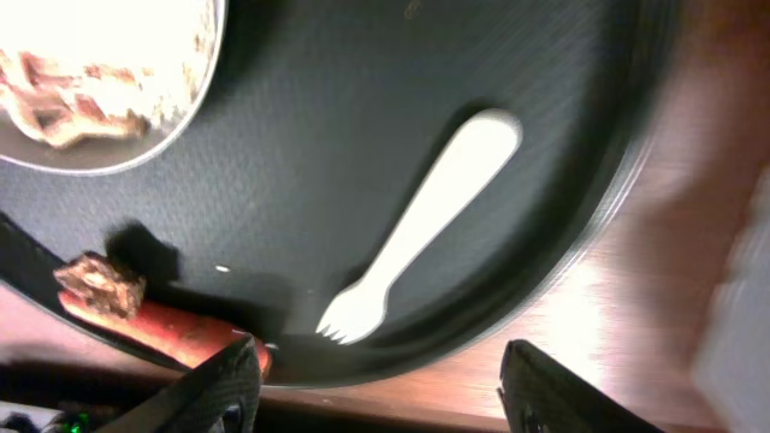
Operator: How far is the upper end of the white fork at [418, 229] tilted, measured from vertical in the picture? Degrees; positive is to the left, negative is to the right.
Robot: -38
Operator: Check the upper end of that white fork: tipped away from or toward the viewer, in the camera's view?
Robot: Toward
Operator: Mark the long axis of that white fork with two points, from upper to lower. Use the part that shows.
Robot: [507, 113] and [330, 342]
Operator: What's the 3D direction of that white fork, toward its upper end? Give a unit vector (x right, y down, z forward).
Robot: x=0.50, y=-0.72, z=-0.49
